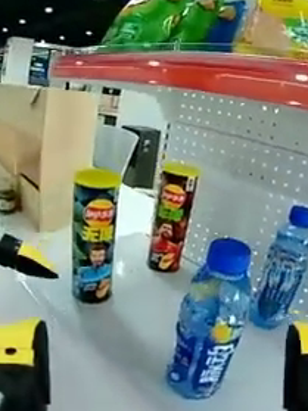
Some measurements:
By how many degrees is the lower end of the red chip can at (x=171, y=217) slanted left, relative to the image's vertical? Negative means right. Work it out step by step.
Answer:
Ends: lower (x=160, y=271); upper (x=182, y=163)
Result: 12
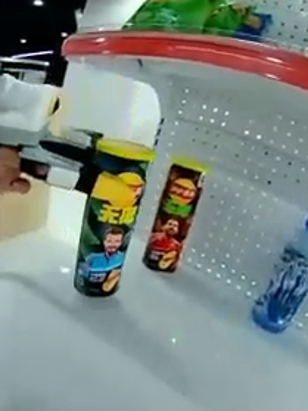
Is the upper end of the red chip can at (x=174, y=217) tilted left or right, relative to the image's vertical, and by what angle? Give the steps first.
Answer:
Ends: upper (x=188, y=165); lower (x=159, y=271)
Result: 15 degrees right
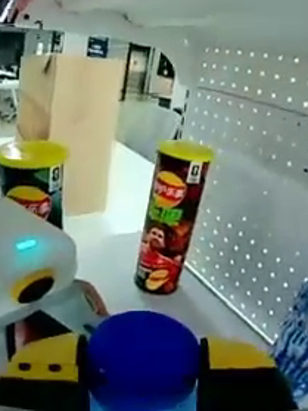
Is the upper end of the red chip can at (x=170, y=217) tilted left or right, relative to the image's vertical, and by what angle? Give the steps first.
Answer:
Ends: upper (x=186, y=141); lower (x=152, y=293)
Result: 12 degrees right
